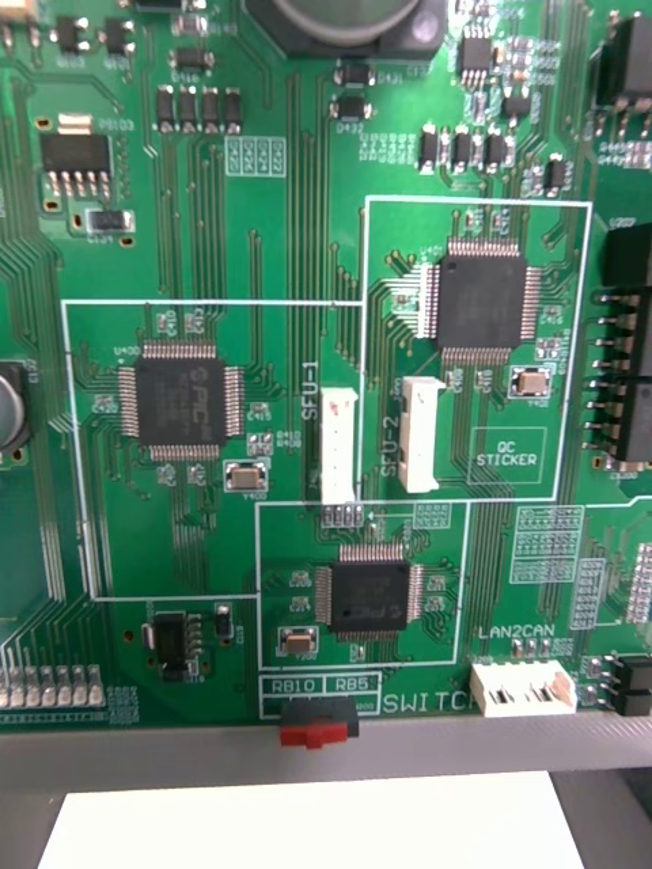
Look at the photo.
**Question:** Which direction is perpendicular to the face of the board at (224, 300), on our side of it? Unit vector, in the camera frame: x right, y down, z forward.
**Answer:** x=0.08, y=0.25, z=-0.96

